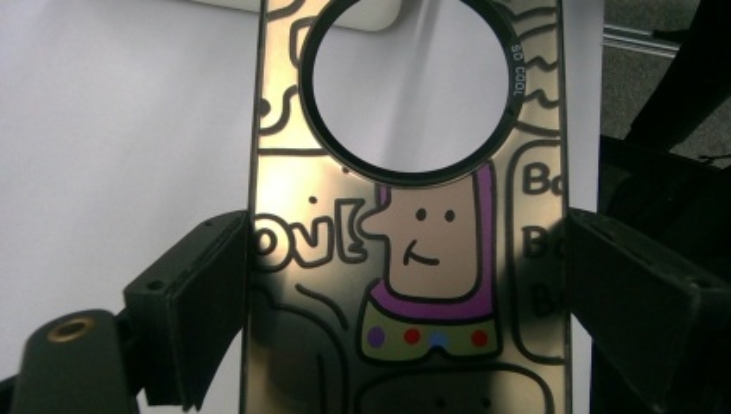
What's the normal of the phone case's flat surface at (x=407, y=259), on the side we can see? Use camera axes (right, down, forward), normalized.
(-0.02, -0.12, -0.99)
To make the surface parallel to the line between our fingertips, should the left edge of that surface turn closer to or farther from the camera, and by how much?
Turn it closer to the camera by 1 degree.
